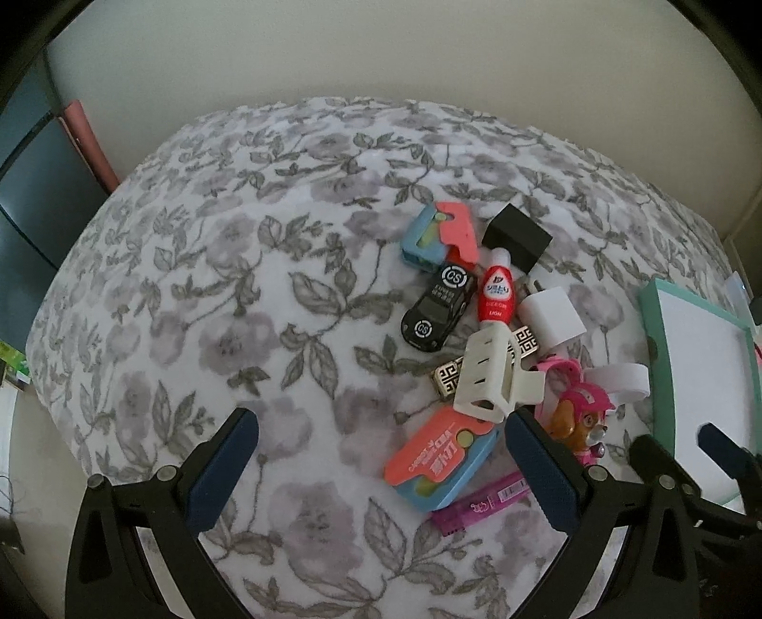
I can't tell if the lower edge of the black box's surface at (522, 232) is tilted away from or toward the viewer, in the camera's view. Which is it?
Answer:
toward the viewer
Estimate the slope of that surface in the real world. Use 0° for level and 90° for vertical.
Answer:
7 degrees
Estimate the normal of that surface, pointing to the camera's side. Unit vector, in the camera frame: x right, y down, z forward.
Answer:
(0.02, -0.39, -0.92)
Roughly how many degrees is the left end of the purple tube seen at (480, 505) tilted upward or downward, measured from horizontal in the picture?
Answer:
28 degrees downward
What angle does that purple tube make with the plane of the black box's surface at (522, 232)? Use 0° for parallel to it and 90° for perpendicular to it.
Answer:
1 degree
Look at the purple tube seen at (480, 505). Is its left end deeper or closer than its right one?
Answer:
closer
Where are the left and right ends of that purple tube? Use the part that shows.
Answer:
(434, 528) and (525, 480)
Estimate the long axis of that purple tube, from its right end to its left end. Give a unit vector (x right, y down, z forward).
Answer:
(-0.92, 0.36, -0.14)
